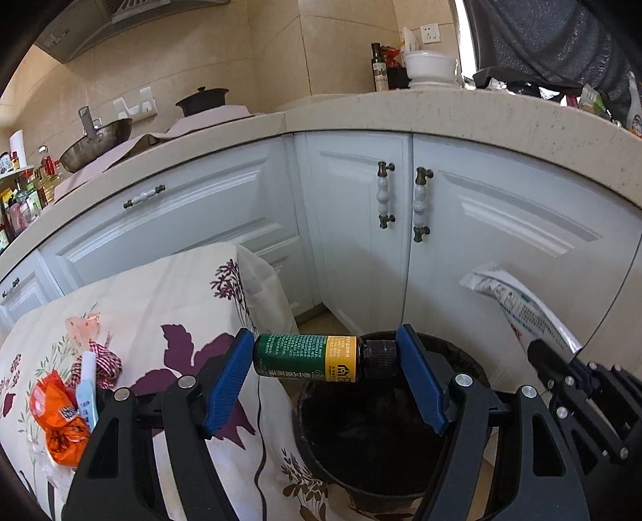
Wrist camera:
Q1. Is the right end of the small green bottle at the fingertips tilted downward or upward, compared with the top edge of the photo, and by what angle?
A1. Down by 1 deg

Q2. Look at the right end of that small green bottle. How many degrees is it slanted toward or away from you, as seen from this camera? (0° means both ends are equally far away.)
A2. Toward by 3 deg

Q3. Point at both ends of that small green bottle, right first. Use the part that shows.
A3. (397, 357) and (253, 354)

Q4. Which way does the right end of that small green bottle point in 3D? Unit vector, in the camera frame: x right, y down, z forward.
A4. [1.00, 0.00, -0.07]

